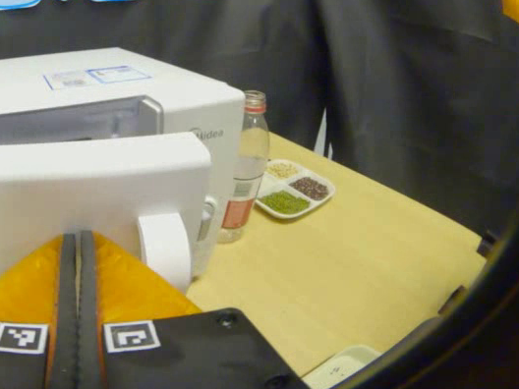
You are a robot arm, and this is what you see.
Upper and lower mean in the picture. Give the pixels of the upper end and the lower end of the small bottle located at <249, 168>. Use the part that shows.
<260, 91> and <229, 244>
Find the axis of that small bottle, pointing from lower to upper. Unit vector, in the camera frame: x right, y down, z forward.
[0.17, -0.79, -0.59]
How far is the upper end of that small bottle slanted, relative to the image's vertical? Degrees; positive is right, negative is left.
11
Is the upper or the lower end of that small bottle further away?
the lower end
